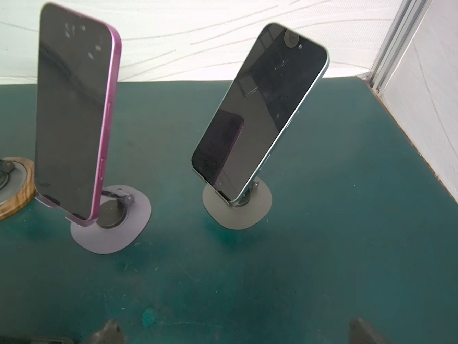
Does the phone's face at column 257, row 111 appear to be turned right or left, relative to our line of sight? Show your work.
Normal (right, down, forward): (-0.49, -0.09, -0.87)
Result: left
